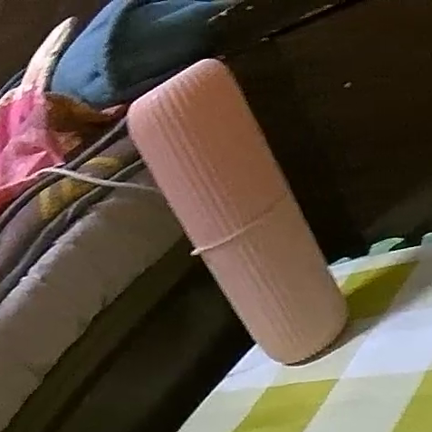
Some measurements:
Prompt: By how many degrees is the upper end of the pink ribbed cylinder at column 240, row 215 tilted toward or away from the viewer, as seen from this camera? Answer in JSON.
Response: {"direction": "toward", "degrees": 13}

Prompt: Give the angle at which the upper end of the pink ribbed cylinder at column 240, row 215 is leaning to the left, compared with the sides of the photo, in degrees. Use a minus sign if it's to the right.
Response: 29

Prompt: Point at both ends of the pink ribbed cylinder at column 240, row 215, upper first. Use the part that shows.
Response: column 168, row 79 and column 318, row 352

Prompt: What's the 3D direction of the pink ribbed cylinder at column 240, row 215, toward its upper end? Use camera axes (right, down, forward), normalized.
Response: x=-0.51, y=-0.84, z=-0.20

